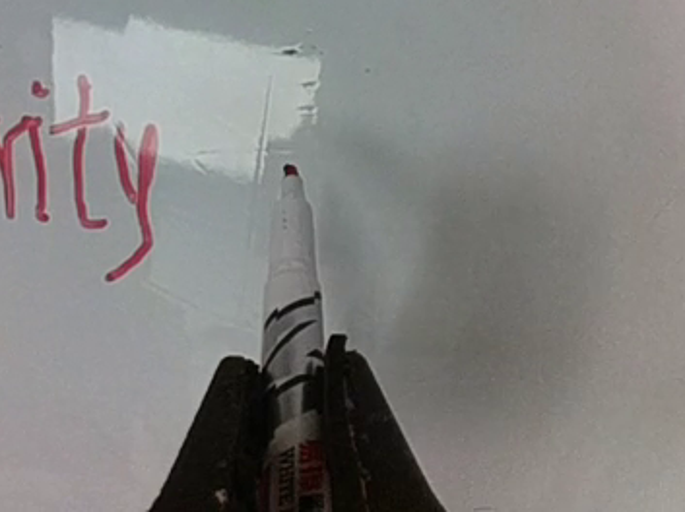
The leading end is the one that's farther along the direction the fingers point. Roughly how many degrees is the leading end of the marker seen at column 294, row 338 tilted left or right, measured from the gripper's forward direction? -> 0°
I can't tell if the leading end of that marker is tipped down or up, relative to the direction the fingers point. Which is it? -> down
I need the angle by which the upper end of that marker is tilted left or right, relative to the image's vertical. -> 0°
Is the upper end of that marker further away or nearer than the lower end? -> further away
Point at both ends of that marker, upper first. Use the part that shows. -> column 293, row 165 and column 294, row 511
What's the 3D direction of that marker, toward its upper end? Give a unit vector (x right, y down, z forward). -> [-0.07, -0.58, 0.81]
